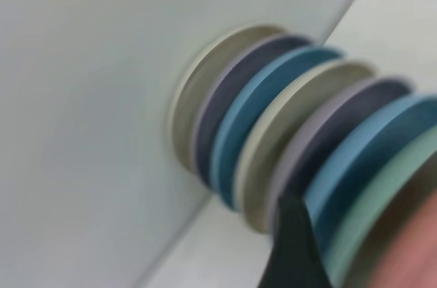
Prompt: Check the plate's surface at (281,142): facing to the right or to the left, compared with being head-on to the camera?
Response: Right.

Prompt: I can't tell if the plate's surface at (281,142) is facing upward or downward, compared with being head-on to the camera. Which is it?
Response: Down.

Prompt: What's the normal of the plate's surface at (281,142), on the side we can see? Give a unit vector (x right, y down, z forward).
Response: x=0.63, y=0.45, z=-0.64

